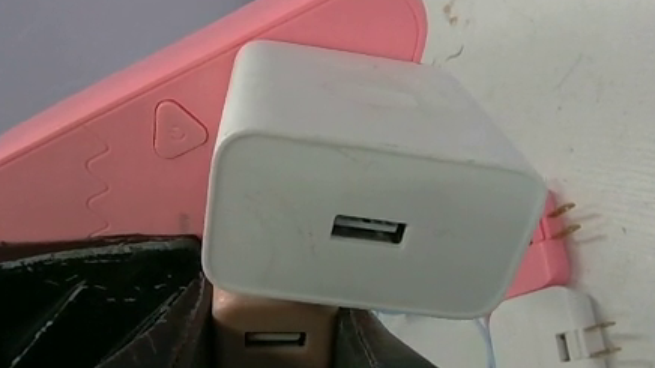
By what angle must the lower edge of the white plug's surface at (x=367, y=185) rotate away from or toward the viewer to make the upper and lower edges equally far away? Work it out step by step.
Normal (right, down, forward): [0.07, 0.45, -0.89]
Result: turn it toward the viewer by 27°

